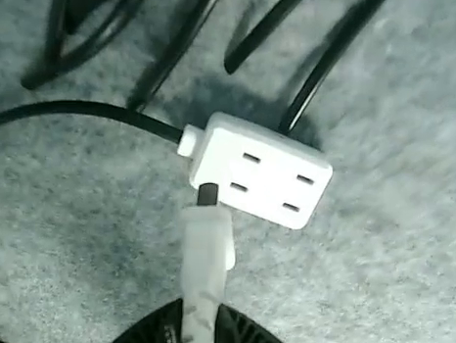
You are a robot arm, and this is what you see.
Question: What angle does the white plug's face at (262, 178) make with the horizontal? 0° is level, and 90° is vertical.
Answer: 1°

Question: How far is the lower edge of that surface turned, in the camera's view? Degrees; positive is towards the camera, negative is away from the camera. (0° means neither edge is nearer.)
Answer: -28

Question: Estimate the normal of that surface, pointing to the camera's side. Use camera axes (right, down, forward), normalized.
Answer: [-0.01, 0.46, -0.89]

